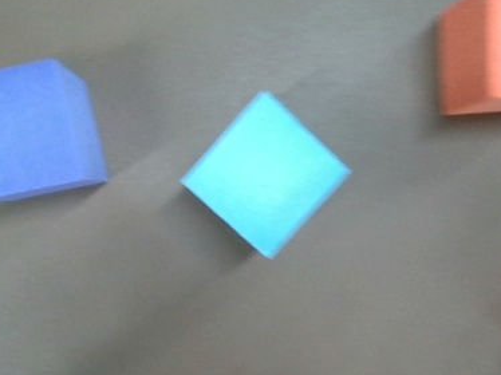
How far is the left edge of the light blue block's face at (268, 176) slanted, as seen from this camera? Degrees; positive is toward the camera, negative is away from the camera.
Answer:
3
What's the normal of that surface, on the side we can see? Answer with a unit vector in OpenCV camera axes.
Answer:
x=0.01, y=0.01, z=-1.00
